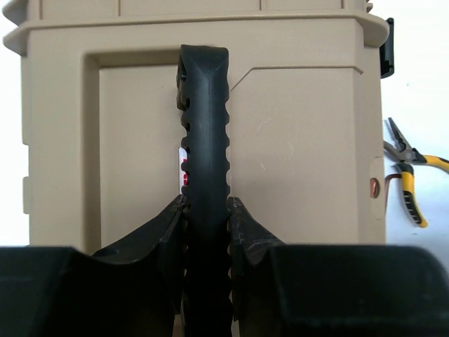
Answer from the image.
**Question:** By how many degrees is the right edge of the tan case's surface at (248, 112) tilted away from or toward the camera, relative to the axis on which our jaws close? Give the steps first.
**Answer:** Normal (right, down, forward): (0.01, -0.03, -1.00)
Line between the fingertips: (1.00, 0.00, 0.01)
Result: 0 degrees

